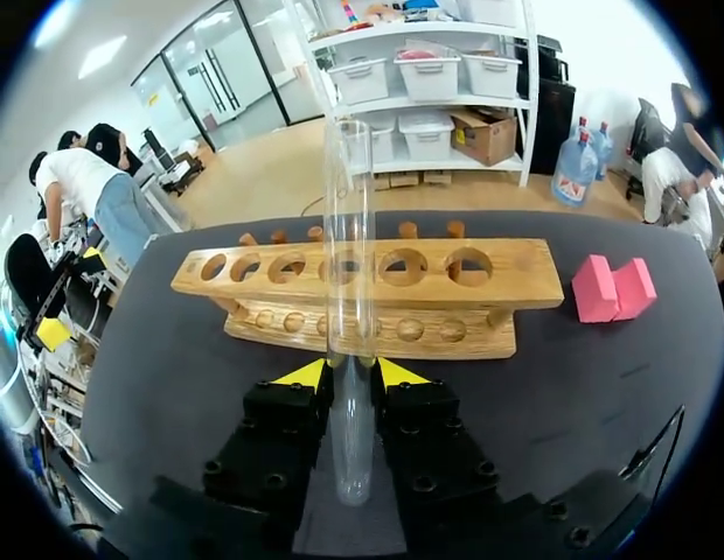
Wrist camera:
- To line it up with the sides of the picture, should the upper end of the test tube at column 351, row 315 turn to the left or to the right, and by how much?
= turn it 1 deg right
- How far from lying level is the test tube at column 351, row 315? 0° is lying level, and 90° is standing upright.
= 25 deg
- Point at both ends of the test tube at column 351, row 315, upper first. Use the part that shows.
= column 350, row 120 and column 355, row 505
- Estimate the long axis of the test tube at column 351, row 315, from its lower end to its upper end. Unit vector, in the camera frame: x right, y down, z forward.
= x=-0.02, y=-0.99, z=0.15
